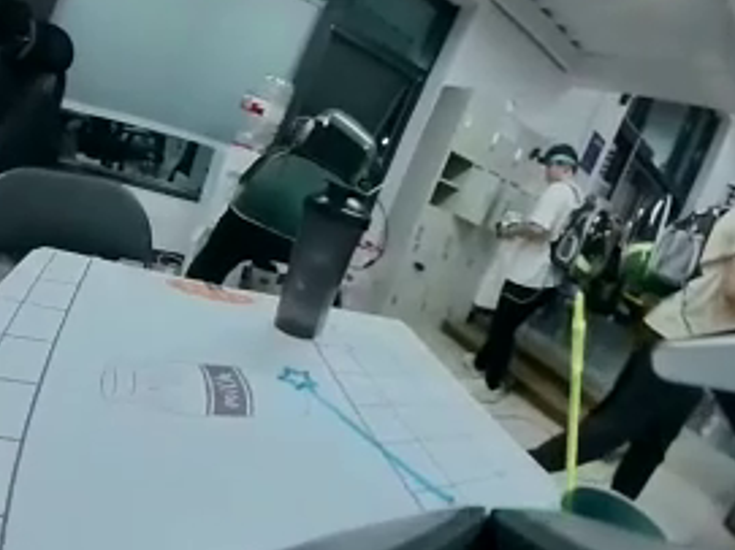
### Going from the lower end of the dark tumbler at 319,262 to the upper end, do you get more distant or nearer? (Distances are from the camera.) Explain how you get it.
Ends: upper 347,188; lower 294,336
Axis, lower to upper (right, down, forward): (0.36, -0.90, -0.27)
Result: nearer

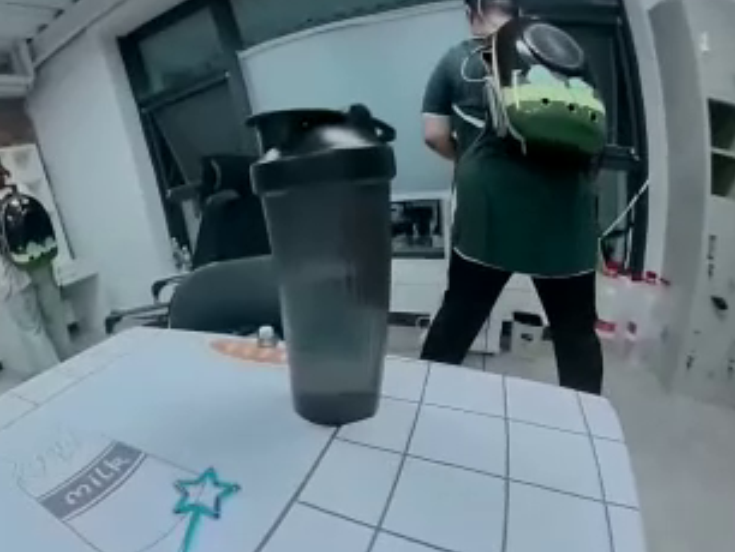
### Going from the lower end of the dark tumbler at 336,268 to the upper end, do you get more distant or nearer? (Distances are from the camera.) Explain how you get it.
Ends: upper 322,103; lower 330,424
Axis, lower to upper (right, down, forward): (0.02, -0.96, -0.28)
Result: nearer

